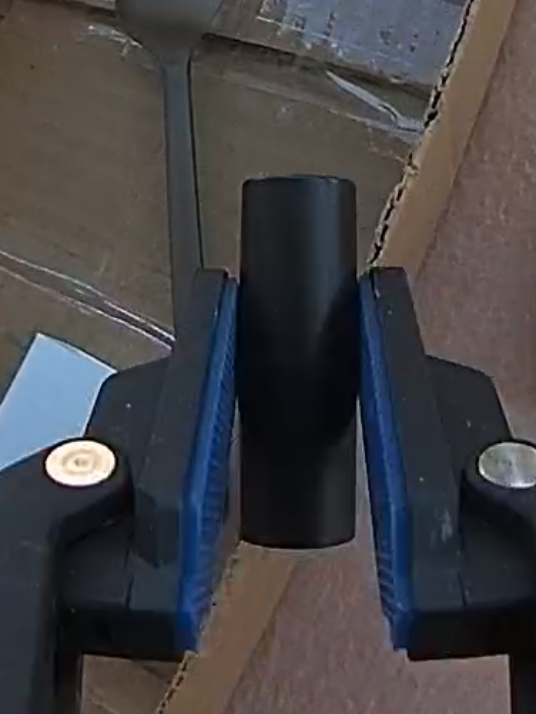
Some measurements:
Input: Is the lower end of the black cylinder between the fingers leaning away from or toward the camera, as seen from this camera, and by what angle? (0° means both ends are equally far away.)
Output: away by 6 degrees
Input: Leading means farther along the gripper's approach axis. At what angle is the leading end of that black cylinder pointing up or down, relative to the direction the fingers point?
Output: up by 62 degrees
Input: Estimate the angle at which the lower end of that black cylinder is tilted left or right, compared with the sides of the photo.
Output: 0 degrees
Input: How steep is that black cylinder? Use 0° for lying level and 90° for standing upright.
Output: 14 degrees
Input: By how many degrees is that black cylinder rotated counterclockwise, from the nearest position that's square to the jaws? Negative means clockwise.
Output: 0
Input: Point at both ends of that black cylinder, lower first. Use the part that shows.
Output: (297, 552) and (296, 175)
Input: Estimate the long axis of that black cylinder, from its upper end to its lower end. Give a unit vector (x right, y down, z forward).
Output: (0.00, 1.00, 0.10)
